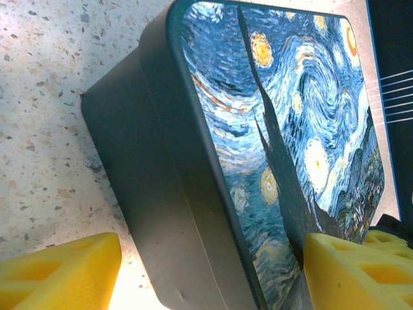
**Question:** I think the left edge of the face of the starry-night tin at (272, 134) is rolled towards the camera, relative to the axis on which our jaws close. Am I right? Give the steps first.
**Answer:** Normal (right, down, forward): [0.68, -0.10, -0.73]
Line between the fingertips: [1.00, 0.00, -0.02]
Result: Yes

